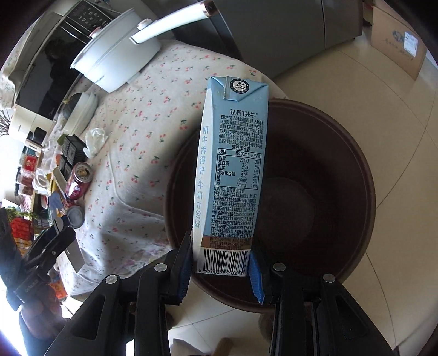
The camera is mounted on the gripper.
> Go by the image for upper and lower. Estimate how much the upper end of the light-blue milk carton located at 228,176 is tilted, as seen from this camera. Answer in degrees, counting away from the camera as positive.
-4
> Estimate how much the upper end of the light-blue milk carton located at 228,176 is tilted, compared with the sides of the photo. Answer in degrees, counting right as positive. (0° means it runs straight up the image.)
6
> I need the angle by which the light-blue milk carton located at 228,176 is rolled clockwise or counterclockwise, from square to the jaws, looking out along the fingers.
6 deg clockwise.
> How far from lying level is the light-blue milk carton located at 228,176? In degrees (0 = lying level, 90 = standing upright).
18 deg.
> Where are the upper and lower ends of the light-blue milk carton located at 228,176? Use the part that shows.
237,77 and 216,275
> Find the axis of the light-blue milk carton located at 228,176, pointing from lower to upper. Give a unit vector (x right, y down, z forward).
[0.10, -0.99, -0.06]
